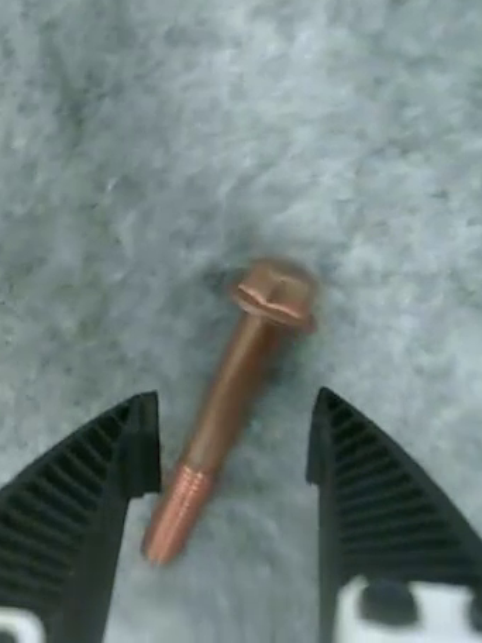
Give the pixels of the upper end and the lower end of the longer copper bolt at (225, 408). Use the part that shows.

(291, 263) and (154, 564)

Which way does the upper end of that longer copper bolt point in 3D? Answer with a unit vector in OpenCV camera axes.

(0.39, -0.87, -0.29)

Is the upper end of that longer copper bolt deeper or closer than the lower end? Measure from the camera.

closer

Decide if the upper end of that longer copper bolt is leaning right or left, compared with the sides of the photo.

right

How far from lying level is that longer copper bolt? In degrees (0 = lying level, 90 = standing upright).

6°

